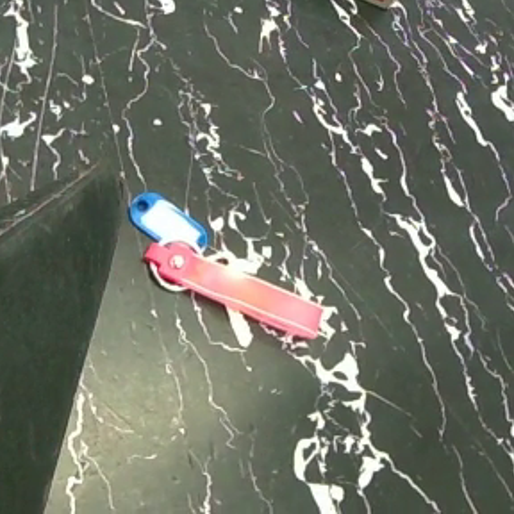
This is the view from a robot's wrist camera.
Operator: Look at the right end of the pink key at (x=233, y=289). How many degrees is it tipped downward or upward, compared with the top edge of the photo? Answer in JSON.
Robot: {"direction": "down", "degrees": 24}
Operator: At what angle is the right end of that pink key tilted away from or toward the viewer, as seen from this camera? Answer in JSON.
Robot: {"direction": "away", "degrees": 9}
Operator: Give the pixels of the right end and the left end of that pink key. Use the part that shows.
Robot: (x=319, y=327) and (x=147, y=250)
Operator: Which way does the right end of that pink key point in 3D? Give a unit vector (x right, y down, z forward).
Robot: [0.90, 0.41, 0.17]
